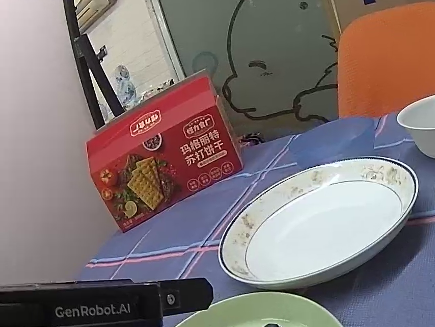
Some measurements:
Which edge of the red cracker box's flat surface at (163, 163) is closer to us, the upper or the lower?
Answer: upper
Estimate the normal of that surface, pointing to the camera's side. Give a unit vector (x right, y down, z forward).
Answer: x=-0.03, y=0.26, z=-0.97
